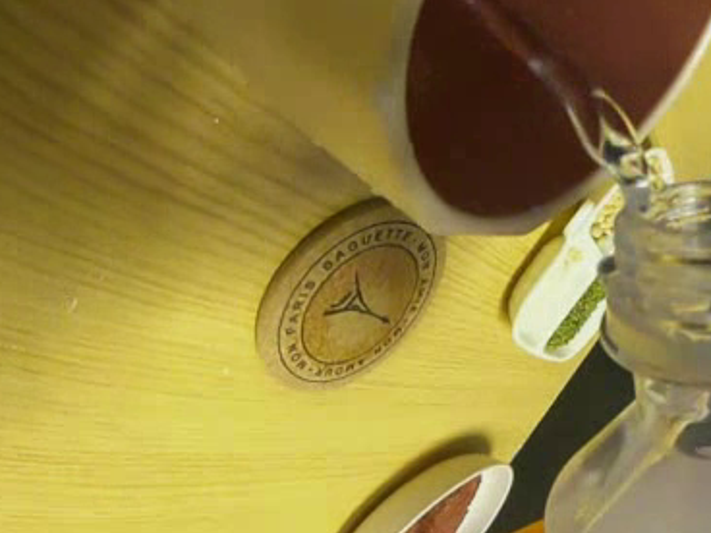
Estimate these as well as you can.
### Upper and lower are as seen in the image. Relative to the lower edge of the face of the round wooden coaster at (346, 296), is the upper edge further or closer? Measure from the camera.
closer

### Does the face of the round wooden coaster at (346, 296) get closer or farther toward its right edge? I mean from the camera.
farther

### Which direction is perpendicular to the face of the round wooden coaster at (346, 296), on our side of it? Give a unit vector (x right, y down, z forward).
(0.64, 0.51, -0.57)

